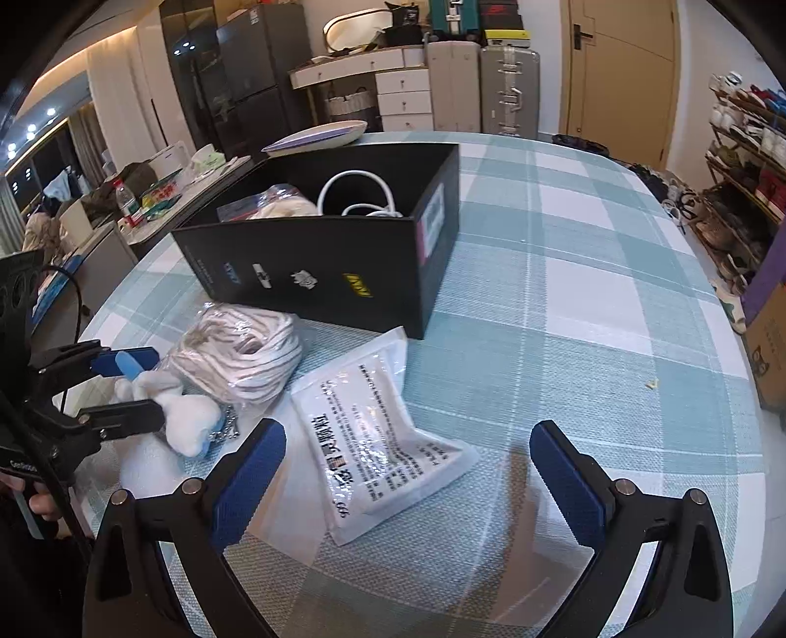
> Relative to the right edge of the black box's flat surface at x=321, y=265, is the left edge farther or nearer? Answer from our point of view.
farther
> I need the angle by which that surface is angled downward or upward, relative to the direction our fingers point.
down by 37°
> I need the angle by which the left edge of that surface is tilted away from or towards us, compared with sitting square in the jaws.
away by 17°
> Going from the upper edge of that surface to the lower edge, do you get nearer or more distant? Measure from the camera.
more distant
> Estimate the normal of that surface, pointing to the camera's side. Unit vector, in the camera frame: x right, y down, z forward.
x=-0.31, y=0.72, z=-0.62
